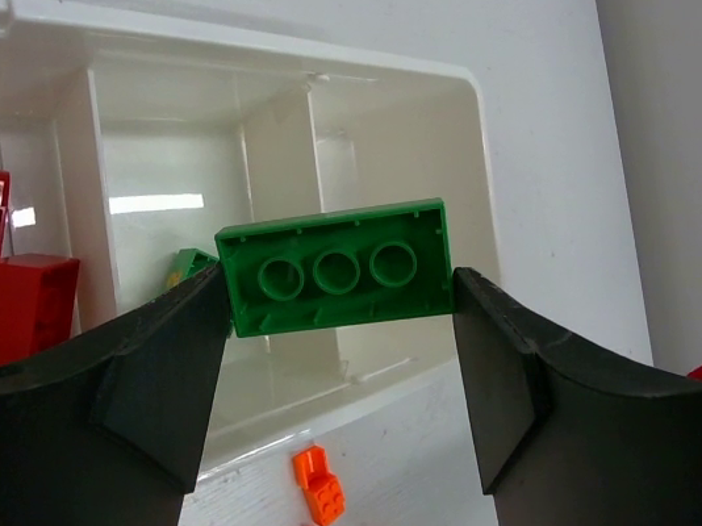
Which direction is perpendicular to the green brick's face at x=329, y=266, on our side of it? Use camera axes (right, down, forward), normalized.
[-0.04, 0.21, -0.98]

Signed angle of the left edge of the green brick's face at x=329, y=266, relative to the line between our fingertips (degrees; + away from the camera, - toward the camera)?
0

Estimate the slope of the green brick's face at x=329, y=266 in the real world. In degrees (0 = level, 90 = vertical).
42 deg

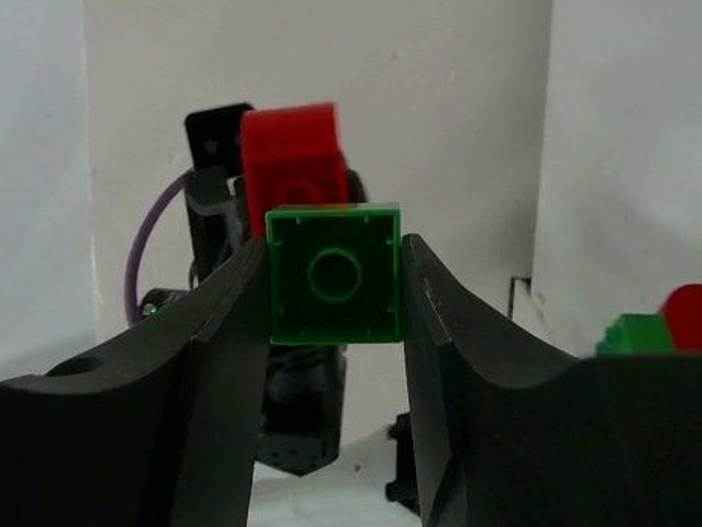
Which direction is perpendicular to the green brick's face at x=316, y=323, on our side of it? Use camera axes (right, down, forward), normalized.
[-0.05, 0.19, -0.98]

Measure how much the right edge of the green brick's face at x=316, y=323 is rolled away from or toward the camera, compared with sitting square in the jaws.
1 deg toward

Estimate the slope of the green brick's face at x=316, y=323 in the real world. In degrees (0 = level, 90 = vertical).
89 deg

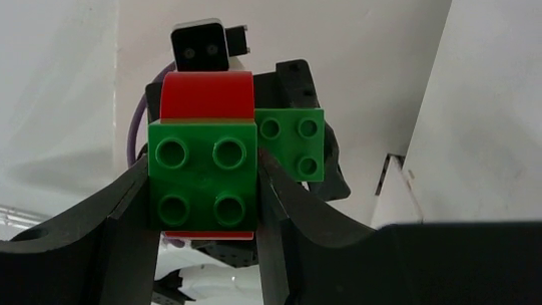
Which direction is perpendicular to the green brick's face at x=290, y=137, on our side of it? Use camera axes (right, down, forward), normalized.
[0.19, 0.11, -0.98]

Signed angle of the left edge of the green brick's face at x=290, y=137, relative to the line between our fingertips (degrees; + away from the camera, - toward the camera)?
-5

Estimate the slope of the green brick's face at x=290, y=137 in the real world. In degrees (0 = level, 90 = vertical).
78 deg

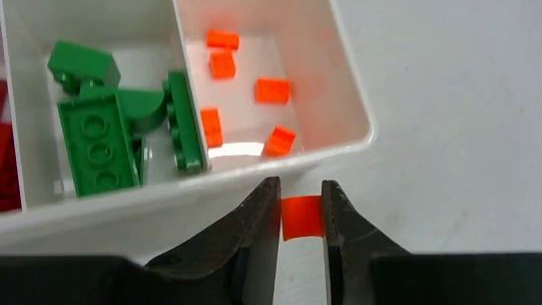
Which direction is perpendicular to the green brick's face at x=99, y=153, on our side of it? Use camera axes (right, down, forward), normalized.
[0.23, -0.06, -0.97]

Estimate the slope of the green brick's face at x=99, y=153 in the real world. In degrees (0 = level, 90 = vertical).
12 deg

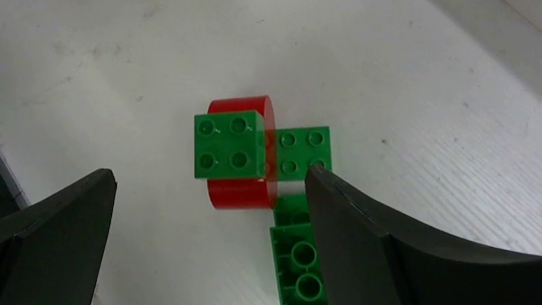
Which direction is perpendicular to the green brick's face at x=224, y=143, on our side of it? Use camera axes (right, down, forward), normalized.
[-0.17, -0.07, -0.98]

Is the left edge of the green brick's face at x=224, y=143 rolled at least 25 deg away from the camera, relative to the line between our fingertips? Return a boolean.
false

